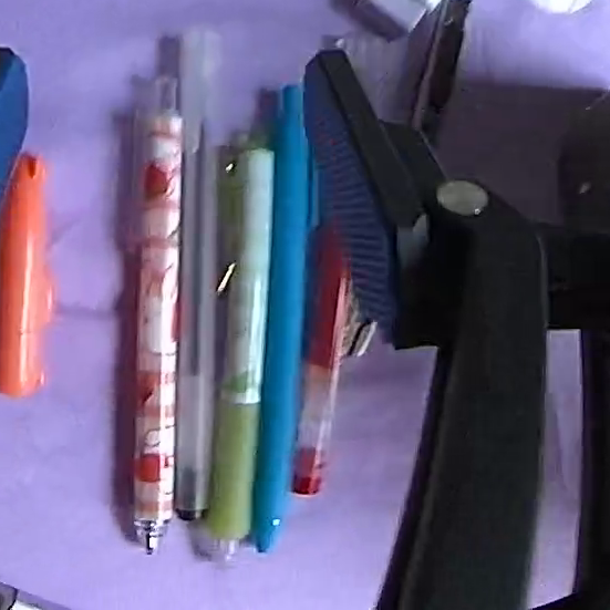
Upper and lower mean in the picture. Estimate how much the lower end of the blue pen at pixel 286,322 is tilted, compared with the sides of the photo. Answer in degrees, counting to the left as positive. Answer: 4
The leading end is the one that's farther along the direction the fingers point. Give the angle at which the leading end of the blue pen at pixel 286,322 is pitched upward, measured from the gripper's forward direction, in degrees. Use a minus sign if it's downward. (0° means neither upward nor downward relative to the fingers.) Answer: 39
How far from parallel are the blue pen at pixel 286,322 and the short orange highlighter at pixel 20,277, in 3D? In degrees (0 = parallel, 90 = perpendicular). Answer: 5°.
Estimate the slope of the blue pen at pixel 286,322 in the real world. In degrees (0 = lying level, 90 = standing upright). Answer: 0°.
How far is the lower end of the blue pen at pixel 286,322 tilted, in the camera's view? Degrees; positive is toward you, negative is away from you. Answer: 0
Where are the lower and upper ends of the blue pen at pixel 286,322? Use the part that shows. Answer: 264,553 and 297,84
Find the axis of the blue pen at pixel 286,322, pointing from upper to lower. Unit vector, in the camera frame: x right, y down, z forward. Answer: x=-0.03, y=1.00, z=-0.02
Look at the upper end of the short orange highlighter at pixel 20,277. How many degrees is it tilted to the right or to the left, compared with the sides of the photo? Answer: 3° right.
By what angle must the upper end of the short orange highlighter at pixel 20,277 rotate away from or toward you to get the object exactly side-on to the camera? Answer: 0°.
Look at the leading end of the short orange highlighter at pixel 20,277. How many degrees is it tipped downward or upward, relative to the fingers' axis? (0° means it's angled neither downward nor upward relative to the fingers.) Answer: 41° up.
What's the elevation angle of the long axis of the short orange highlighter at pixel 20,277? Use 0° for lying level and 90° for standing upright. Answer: 2°.
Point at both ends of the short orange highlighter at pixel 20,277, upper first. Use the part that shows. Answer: 29,153 and 15,399
